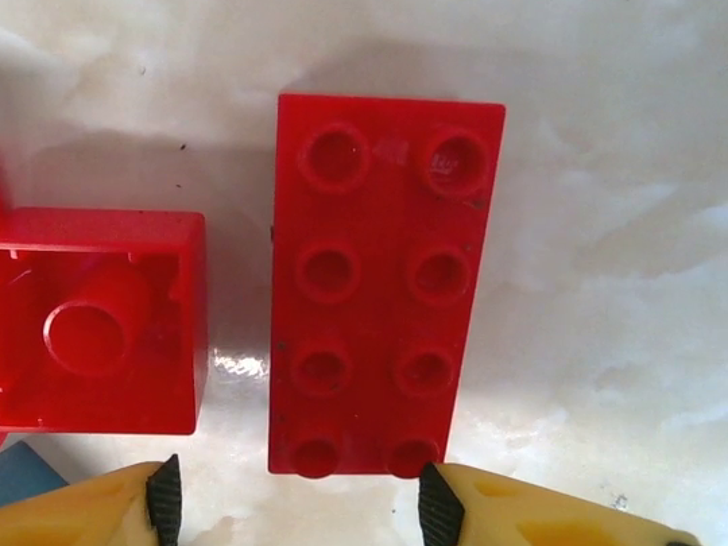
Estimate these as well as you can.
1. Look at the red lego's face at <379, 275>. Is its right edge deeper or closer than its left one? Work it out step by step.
Normal (right, down, forward): x=0.16, y=0.30, z=-0.94
Result: deeper
